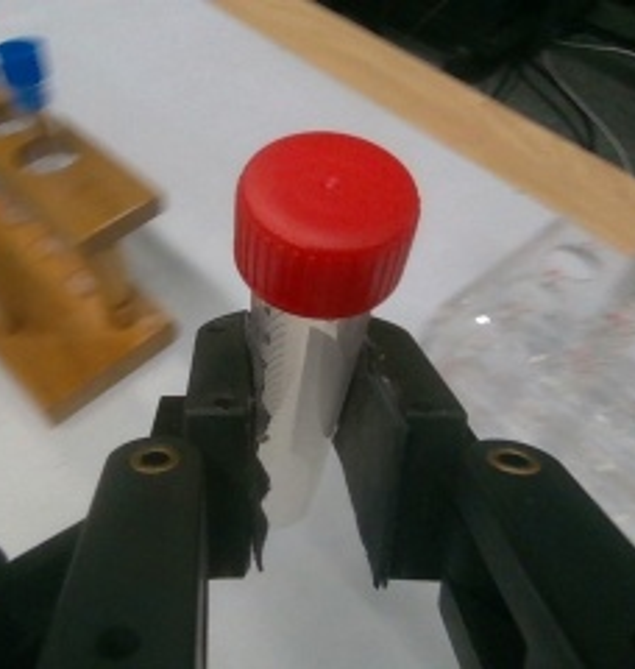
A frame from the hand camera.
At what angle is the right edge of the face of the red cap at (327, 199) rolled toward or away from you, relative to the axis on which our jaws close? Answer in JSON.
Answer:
{"direction": "away", "degrees": 3}
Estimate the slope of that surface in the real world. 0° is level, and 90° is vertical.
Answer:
5°
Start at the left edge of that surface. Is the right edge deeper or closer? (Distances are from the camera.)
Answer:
deeper
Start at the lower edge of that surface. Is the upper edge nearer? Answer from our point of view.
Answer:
no
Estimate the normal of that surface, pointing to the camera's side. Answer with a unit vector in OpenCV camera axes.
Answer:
[0.16, -0.52, -0.84]
